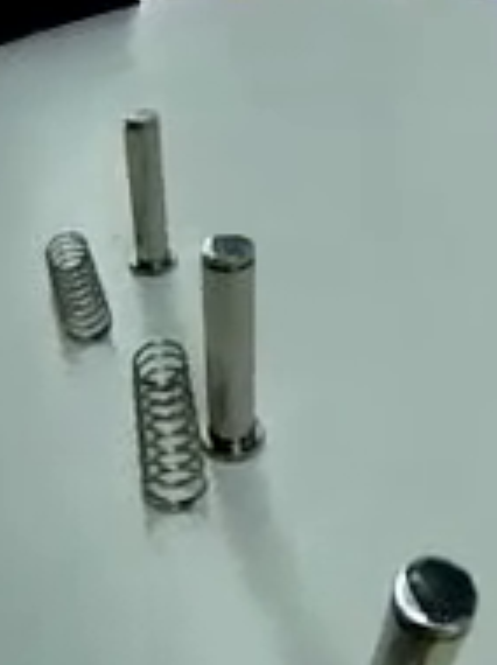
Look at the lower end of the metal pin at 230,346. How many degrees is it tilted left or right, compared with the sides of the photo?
1° right

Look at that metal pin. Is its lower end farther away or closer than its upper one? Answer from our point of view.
Farther away

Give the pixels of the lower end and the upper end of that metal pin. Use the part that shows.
232,457 and 228,236

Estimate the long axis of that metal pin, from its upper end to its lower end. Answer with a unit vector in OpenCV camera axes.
x=0.00, y=0.80, z=0.60

